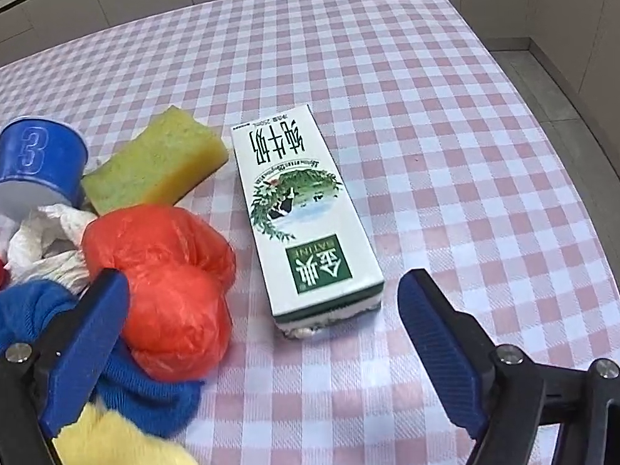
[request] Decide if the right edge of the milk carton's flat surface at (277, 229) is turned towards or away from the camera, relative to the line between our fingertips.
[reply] towards the camera
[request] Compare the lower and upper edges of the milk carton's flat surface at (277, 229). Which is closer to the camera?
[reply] the lower edge
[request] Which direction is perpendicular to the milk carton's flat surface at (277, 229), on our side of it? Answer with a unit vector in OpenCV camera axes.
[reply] [-0.10, -0.50, -0.86]
